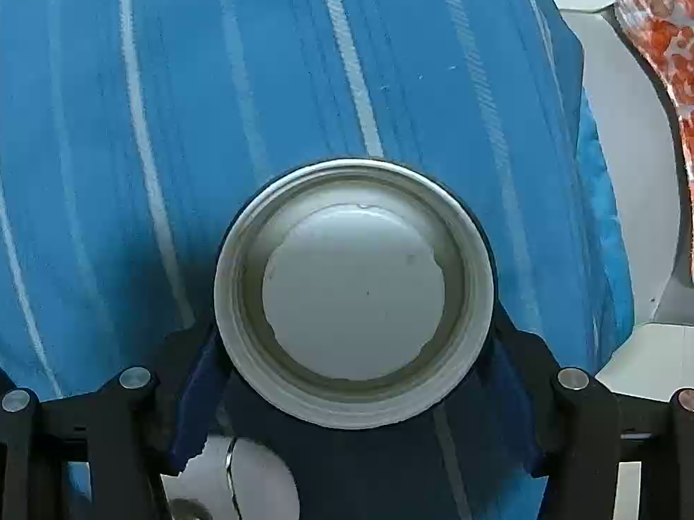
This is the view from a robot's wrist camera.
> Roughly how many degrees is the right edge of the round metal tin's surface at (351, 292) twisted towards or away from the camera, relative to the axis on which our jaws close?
0°.
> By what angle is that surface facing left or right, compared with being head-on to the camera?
0°.
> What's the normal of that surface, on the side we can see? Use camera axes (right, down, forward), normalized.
[-0.01, 0.06, -1.00]
